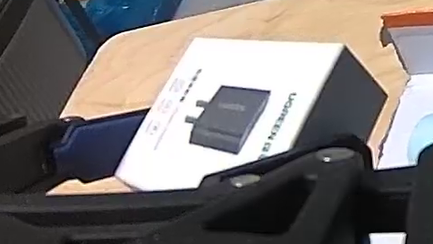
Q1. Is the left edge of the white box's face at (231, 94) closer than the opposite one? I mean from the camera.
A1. no

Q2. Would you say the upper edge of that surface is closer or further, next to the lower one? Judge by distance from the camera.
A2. further

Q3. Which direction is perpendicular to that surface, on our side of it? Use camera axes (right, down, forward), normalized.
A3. x=-0.65, y=-0.55, z=-0.53

